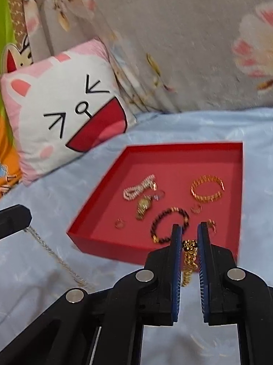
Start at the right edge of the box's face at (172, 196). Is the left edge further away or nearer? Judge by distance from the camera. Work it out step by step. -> Normal (right, down, forward): x=-0.29, y=-0.75, z=-0.59
Result: further away
